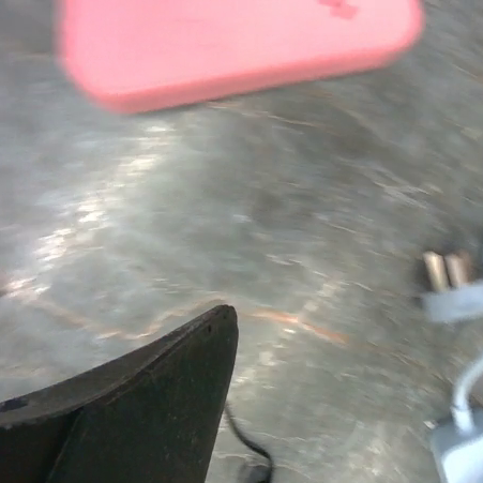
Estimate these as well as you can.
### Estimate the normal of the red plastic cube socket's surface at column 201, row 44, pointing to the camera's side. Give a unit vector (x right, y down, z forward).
[0.12, 0.06, -0.99]

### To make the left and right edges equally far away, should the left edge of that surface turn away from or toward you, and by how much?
Turn it away from me by 4 degrees

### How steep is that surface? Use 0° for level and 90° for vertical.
10 degrees

